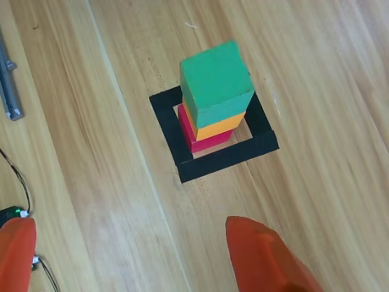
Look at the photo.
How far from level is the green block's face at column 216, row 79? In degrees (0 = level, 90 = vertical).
1°
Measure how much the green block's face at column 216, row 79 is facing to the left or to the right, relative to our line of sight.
to the right by 5°
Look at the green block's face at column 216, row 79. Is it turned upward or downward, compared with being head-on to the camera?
upward
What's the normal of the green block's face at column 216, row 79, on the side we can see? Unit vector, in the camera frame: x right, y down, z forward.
(0.04, -0.25, -0.97)
